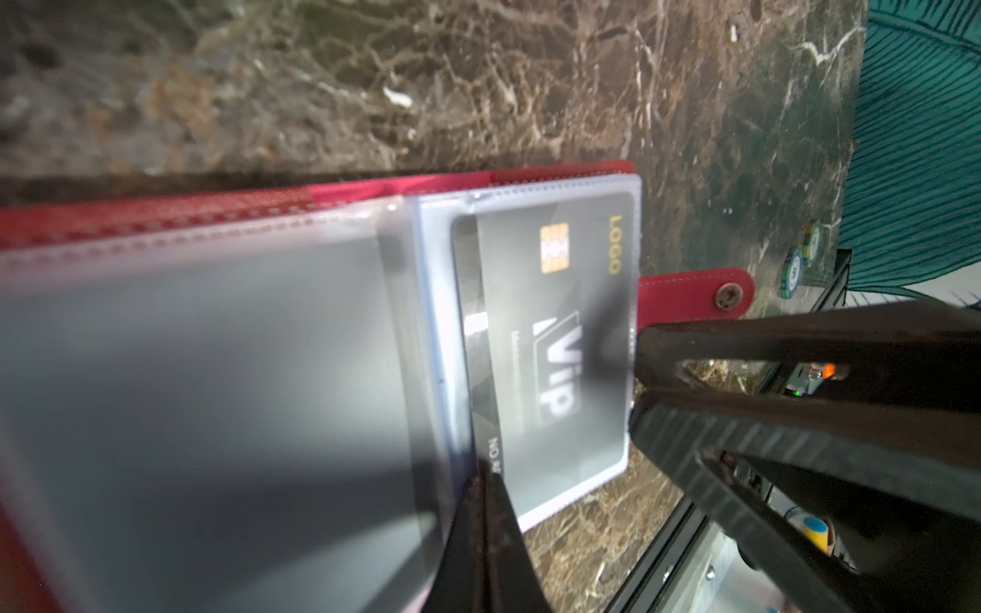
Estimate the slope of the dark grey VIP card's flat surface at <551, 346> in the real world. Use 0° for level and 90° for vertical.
10 degrees

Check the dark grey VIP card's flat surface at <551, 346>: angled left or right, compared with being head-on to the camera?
Right

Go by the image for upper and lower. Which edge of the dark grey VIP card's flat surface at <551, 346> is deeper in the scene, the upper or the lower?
Lower

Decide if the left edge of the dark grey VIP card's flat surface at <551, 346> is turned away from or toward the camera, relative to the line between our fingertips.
Toward

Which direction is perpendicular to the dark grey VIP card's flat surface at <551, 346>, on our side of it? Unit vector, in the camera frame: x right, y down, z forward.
x=0.48, y=0.23, z=-0.85

